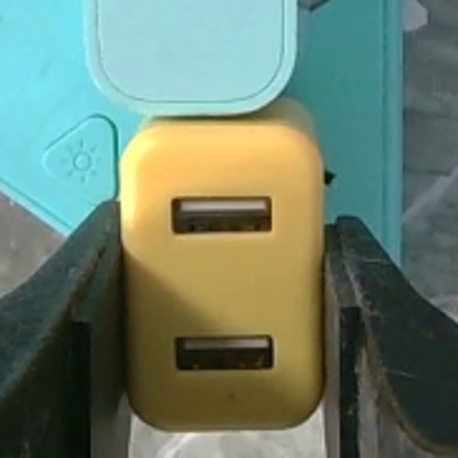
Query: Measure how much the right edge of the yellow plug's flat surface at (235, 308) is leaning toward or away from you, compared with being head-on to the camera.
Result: toward by 2°
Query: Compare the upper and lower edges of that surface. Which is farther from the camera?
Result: lower
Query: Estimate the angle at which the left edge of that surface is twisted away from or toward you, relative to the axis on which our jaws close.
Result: 0°
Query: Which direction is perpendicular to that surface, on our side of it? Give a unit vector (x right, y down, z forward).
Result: (-0.05, 0.28, -0.96)
